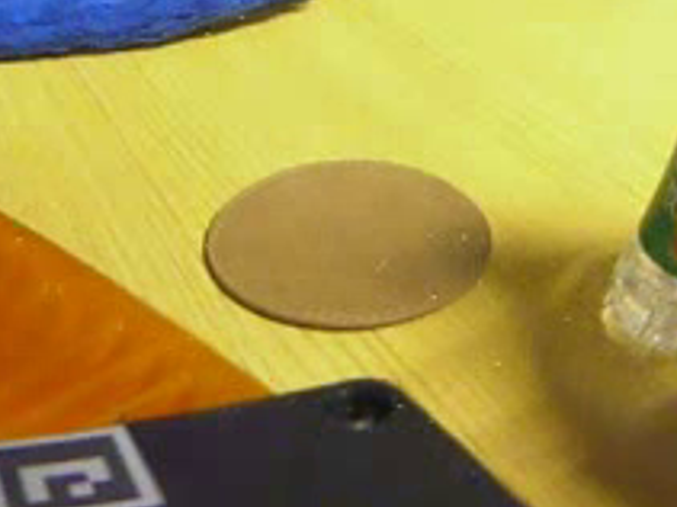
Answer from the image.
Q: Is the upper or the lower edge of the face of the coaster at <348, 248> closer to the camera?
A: The lower edge
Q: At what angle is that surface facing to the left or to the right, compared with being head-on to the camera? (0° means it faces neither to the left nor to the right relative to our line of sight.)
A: To the right by 11 deg
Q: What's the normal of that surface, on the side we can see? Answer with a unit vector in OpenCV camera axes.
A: x=0.12, y=-0.74, z=-0.66
